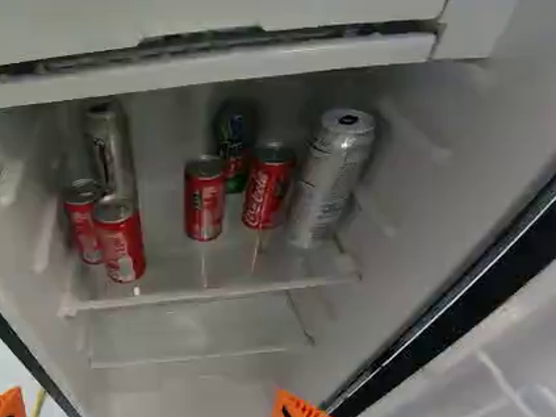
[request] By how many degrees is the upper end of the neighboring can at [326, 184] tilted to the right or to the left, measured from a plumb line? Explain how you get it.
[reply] Ends: upper [355, 109]; lower [301, 246]
Axis, lower to upper (right, down, forward): (0.19, -0.84, -0.50)
Up: (0.18, -0.82, -0.55)
Result: 0°
